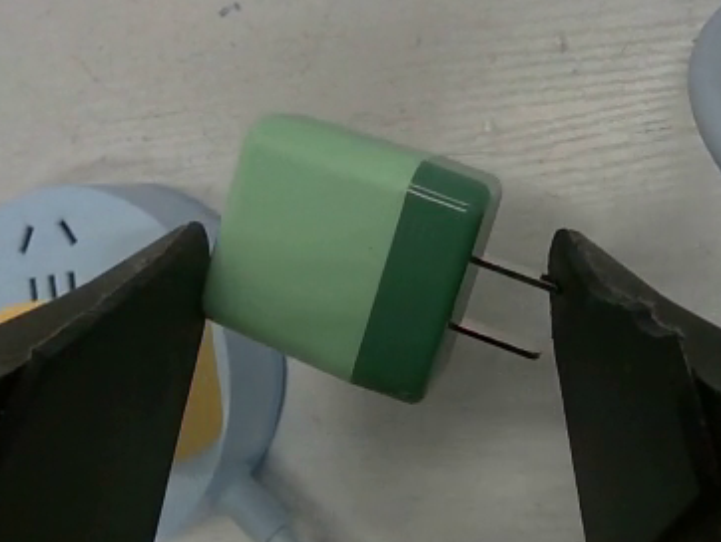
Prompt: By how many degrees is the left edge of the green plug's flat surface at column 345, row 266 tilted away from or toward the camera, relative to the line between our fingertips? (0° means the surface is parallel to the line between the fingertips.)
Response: away from the camera by 13°

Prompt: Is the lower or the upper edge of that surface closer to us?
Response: the upper edge

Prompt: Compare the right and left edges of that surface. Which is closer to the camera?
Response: the right edge

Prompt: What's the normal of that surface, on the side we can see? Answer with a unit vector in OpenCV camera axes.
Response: x=-0.29, y=0.20, z=-0.94

